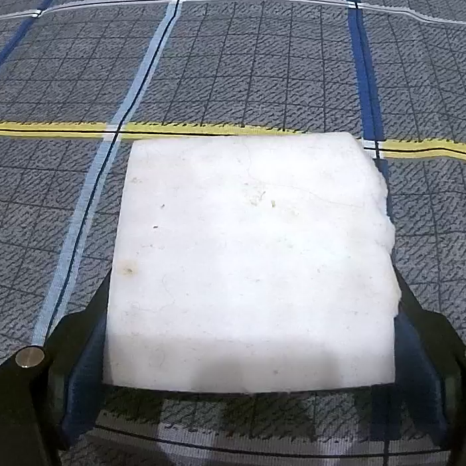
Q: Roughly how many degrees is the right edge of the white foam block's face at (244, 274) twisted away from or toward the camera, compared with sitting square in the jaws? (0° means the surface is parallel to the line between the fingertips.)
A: toward by 2 degrees
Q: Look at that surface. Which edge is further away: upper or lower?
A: upper
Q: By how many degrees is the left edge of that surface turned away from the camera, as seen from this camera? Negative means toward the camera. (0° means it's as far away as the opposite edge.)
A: 3
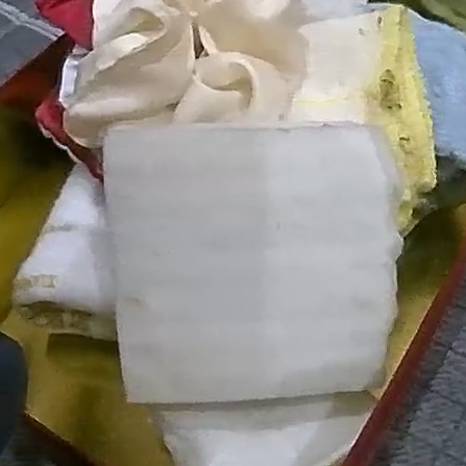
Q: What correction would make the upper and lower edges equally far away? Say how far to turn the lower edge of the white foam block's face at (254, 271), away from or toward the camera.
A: turn it toward the camera by 14 degrees
